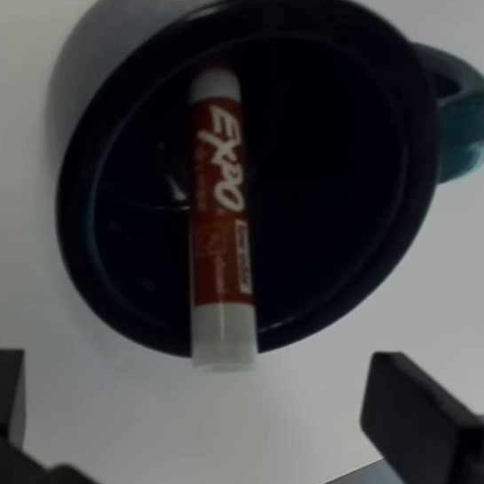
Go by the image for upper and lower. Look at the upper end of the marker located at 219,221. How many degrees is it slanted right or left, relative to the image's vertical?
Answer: 3 degrees left
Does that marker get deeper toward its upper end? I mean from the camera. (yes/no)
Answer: yes
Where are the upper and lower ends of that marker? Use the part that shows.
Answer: 211,64 and 227,370
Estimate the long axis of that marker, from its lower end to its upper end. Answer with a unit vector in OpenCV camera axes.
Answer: [-0.07, -0.95, 0.29]
